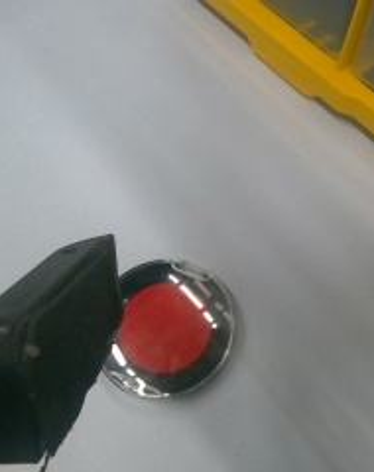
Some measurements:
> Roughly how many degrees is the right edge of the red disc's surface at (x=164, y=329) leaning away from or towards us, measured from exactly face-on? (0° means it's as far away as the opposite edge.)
8 degrees towards us
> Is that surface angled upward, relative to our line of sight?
yep
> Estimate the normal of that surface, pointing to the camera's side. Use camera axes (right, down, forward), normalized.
[-0.08, -0.43, -0.90]
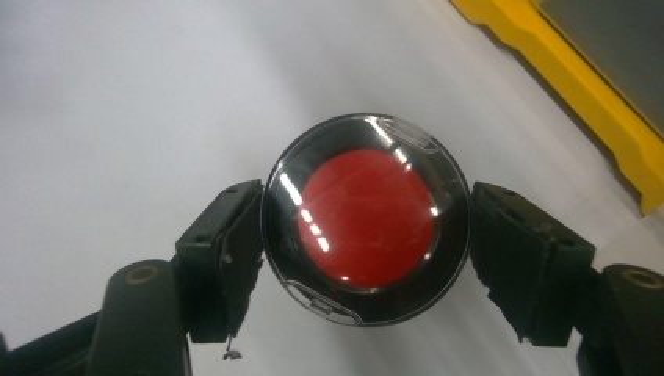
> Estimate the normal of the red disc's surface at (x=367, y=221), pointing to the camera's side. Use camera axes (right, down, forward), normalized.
[0.01, -0.13, -0.99]
